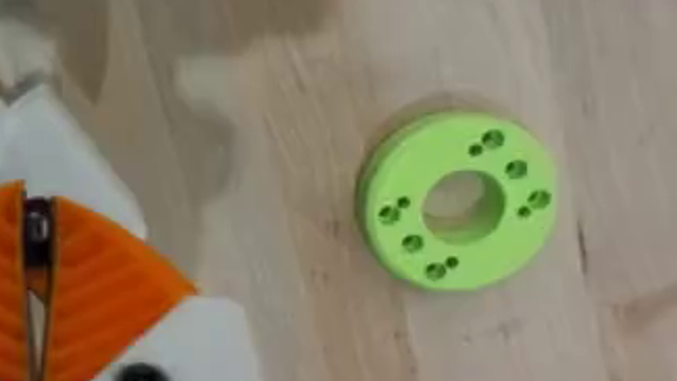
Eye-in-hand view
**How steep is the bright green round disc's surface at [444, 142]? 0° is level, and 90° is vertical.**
0 degrees

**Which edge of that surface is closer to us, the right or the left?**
Left

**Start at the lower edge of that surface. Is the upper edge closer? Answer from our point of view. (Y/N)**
Y

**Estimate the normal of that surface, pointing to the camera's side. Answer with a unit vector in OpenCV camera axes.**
[0.30, 0.23, -0.92]

